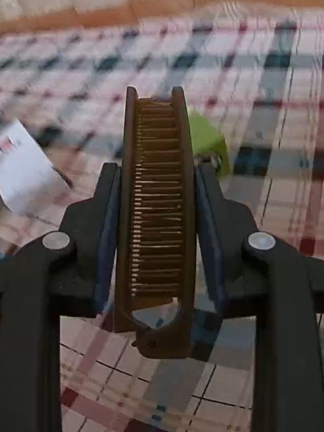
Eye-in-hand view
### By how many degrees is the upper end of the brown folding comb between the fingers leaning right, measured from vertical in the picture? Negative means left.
3

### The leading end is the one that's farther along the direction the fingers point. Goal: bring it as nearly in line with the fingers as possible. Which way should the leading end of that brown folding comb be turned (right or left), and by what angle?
turn it left by 3°

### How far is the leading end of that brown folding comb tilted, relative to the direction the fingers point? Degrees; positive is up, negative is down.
35

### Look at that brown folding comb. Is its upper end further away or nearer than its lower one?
further away

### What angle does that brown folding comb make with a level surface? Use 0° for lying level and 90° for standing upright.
14°

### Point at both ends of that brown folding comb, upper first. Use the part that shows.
(161, 86) and (148, 358)

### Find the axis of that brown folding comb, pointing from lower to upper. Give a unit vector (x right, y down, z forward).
[0.04, -0.95, 0.32]

